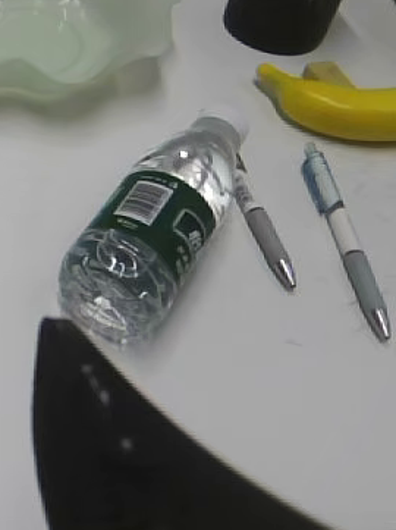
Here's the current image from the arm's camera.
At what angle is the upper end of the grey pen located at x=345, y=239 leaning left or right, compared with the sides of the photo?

left by 23°

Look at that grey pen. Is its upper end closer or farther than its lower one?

farther

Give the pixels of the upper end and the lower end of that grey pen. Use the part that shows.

x=305, y=144 and x=387, y=340

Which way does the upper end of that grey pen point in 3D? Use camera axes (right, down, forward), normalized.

[-0.17, -0.82, 0.55]

